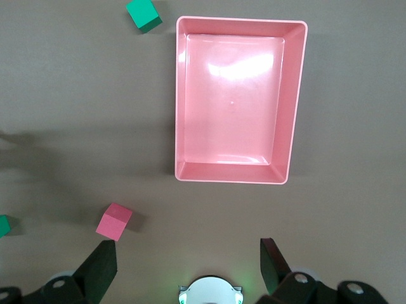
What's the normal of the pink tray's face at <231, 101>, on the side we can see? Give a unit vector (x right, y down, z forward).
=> x=-0.02, y=0.27, z=-0.96
